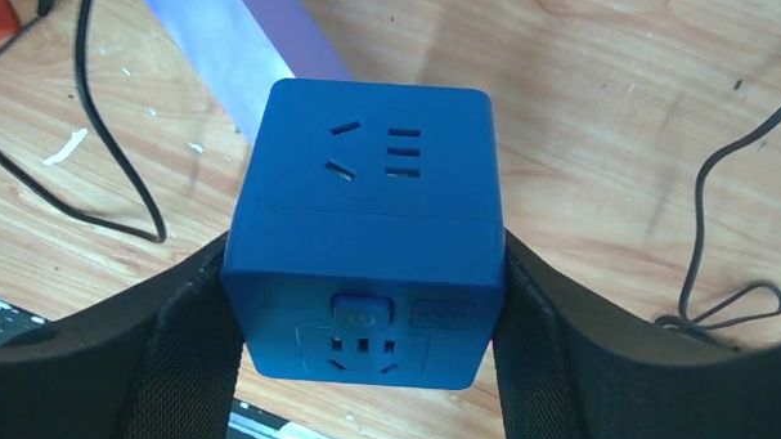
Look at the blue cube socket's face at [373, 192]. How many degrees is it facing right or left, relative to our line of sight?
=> Right by 1°
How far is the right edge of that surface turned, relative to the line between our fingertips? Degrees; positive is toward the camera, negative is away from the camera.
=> -3
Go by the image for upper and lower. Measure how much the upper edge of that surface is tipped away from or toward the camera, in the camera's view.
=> Away from the camera by 36°
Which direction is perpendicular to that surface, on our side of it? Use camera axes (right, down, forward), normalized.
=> (0.04, -0.55, -0.83)
